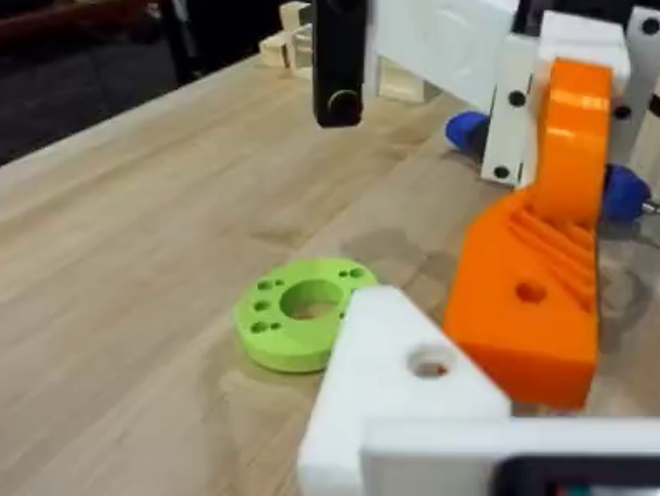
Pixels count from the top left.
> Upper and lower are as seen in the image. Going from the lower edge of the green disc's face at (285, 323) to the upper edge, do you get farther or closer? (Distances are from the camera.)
Farther.
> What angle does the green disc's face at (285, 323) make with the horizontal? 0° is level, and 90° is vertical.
0°.
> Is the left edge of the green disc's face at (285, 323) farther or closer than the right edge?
Farther.
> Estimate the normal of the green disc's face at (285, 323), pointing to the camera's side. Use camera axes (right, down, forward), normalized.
[-0.14, -0.79, -0.60]
